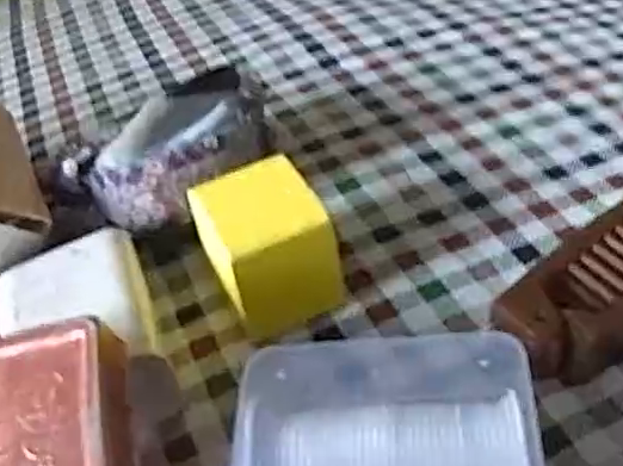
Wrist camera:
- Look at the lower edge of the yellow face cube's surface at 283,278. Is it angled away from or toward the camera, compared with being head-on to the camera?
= away from the camera
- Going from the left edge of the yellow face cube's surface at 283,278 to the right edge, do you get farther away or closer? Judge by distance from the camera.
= farther away
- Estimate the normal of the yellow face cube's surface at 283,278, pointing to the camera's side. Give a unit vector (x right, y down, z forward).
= [0.40, 0.54, -0.74]
